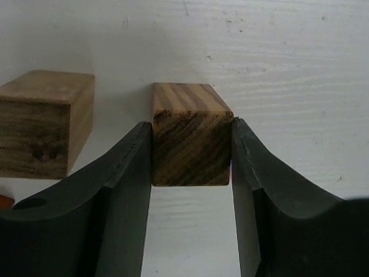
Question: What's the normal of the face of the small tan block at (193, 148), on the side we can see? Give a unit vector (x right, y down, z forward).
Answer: [0.05, 0.30, -0.95]

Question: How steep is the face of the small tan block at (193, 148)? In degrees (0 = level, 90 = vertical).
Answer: 2°

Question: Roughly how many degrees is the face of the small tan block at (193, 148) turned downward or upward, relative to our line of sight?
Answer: down by 19°

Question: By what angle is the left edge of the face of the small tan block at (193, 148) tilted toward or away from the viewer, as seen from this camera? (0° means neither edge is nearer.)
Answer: toward by 5°

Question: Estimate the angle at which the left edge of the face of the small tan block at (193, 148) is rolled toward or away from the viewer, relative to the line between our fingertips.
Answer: toward by 7°

